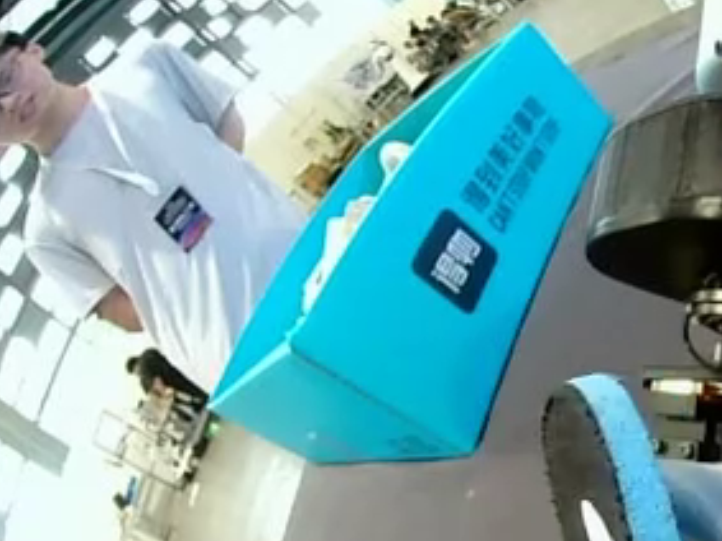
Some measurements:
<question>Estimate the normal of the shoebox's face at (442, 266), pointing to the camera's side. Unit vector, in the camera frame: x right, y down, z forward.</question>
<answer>(0.43, -0.28, -0.86)</answer>
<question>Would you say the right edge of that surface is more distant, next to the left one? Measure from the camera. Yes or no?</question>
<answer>yes</answer>
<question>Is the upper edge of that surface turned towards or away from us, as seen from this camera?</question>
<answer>away</answer>
